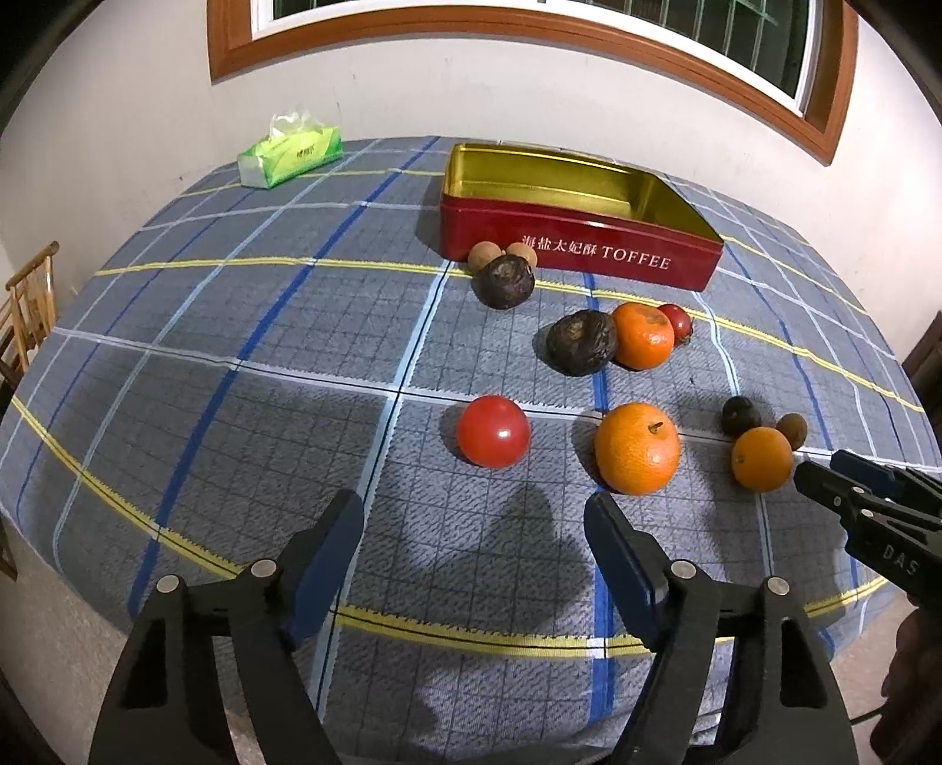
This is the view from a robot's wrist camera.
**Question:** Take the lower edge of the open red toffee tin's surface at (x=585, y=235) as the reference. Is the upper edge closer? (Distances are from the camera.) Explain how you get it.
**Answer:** Normal (right, down, forward): [0.00, 0.75, -0.66]
Result: Yes.

